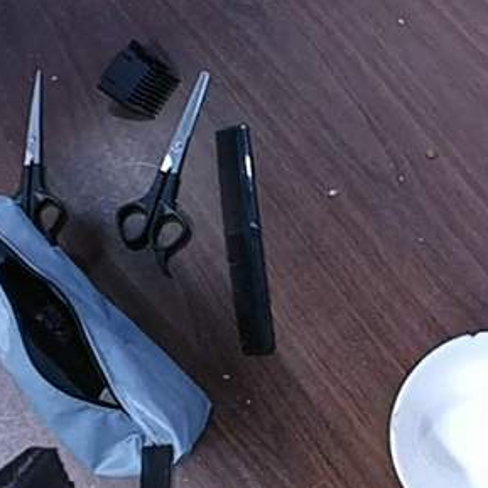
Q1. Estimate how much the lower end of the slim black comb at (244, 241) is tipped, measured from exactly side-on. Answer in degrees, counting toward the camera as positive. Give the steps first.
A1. Ends: lower (261, 356); upper (229, 126)
Axis, upper to lower (right, down, forward): (0.13, 0.94, -0.32)
Result: 20

